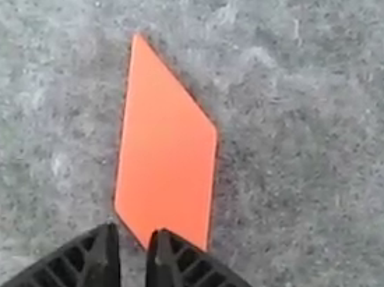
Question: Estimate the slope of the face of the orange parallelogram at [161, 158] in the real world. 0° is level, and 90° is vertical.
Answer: 3°.

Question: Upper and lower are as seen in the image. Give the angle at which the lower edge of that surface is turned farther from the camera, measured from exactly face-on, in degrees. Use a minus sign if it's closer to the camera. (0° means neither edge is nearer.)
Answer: -6

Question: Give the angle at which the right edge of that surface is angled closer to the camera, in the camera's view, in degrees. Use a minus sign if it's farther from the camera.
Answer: -3

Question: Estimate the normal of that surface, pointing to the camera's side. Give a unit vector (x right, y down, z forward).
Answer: x=0.11, y=-0.13, z=-0.99

